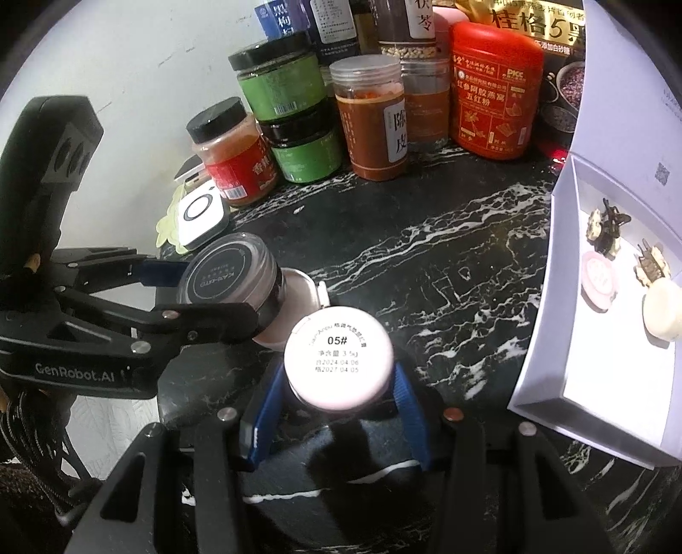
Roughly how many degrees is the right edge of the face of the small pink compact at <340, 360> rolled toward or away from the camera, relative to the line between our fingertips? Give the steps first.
Normal (right, down, forward): [-0.08, -0.54, -0.84]
Line between the fingertips: [1.00, 0.00, 0.01]
Result: toward by 5 degrees
